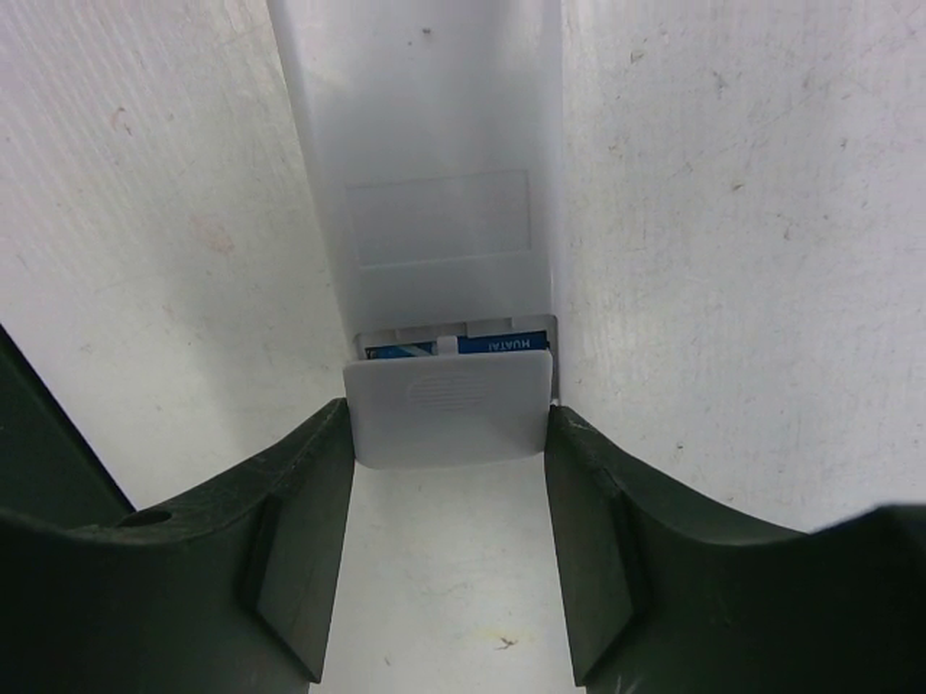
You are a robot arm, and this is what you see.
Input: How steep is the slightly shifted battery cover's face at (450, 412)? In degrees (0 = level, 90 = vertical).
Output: 5 degrees
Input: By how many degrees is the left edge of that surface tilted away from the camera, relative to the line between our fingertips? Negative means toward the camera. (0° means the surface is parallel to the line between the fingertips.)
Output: -2
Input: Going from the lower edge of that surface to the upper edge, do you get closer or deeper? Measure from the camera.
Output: closer
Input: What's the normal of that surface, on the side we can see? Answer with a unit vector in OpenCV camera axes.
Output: (0.04, 0.44, -0.90)
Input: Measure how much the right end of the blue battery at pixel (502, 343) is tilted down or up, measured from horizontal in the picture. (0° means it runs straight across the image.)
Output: up by 4 degrees
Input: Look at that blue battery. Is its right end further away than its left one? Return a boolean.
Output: true
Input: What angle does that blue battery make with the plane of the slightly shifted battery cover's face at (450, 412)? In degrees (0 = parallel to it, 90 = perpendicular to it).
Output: 4 degrees
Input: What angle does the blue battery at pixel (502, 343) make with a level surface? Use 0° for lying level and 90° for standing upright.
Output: 5 degrees
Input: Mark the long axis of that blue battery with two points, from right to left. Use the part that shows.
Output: (547, 339) and (457, 346)
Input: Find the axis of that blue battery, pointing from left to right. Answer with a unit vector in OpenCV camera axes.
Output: (0.99, -0.08, 0.07)
